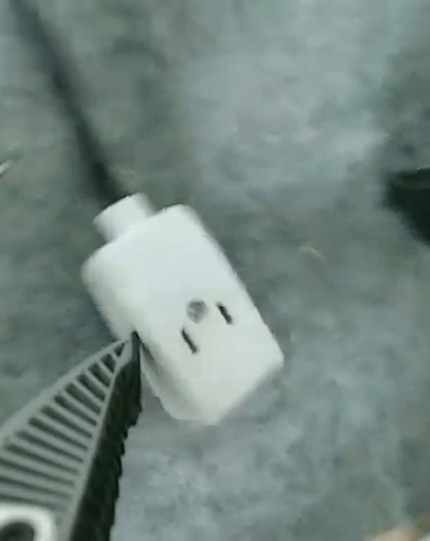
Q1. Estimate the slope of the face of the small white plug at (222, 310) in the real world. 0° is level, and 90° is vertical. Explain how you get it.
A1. Normal (right, down, forward): [0.38, -0.11, -0.92]
Up: [0.36, 0.01, -0.93]
Result: 7°

